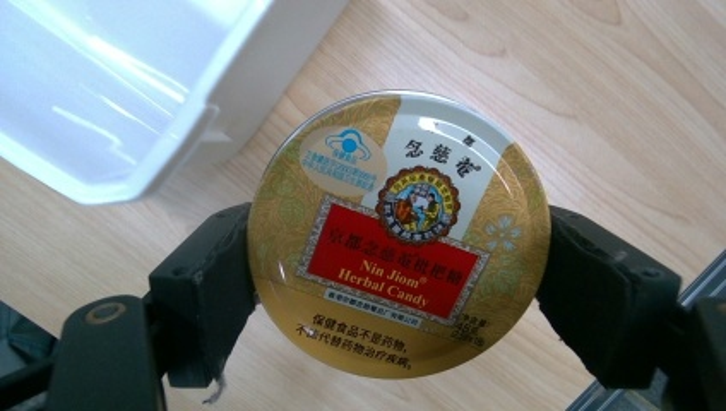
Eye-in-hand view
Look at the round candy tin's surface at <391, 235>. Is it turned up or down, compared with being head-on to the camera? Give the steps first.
Normal (right, down, forward): [0.03, 0.25, -0.97]
Result: Down.
